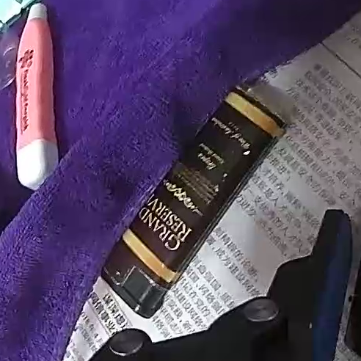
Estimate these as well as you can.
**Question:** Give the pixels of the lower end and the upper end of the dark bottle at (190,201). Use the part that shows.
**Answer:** (120,301) and (265,104)

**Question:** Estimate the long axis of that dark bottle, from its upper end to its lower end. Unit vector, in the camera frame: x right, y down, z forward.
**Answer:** (-0.62, 0.78, 0.07)

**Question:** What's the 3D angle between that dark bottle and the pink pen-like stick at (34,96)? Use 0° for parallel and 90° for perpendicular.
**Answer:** 59 degrees.

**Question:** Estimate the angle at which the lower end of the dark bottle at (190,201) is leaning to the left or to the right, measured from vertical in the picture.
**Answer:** 36 degrees left.

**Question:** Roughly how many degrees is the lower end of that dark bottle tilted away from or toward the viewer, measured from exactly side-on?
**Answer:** 6 degrees away.

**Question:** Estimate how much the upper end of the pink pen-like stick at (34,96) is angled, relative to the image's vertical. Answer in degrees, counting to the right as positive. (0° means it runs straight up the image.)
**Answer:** -1

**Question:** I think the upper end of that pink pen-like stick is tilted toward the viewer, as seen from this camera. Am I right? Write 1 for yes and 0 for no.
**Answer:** 0

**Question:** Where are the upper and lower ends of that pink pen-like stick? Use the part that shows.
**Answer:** (37,3) and (40,189)

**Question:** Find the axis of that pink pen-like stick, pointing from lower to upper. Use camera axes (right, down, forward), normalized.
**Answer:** (-0.24, -0.88, 0.41)

